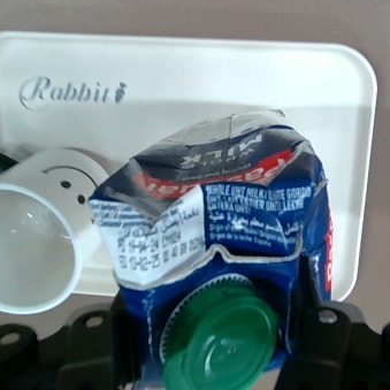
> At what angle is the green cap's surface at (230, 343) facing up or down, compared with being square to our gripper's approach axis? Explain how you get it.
Normal (right, down, forward): x=0.26, y=0.36, z=-0.90
Fingers: x=0.11, y=-0.29, z=0.95
Result: down by 6°
